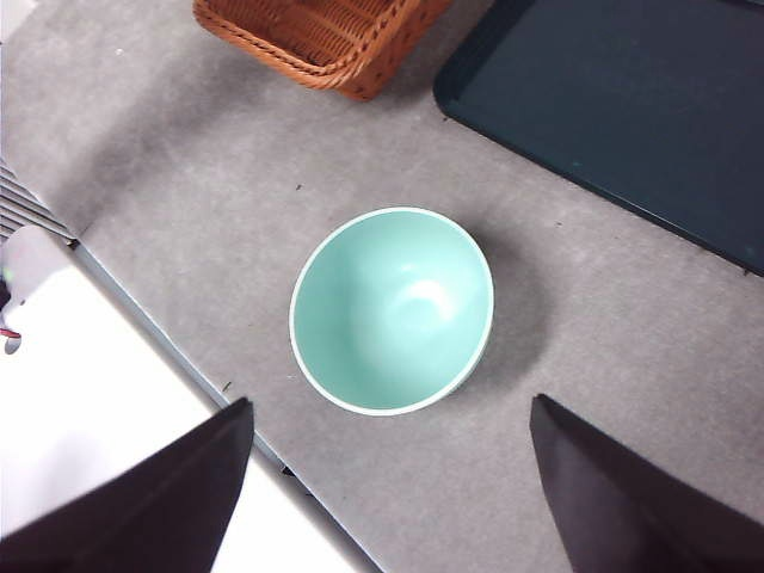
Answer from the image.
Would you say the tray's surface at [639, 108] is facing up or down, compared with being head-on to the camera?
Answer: up
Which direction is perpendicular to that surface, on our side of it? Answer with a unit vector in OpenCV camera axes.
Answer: x=-0.35, y=-0.33, z=-0.88
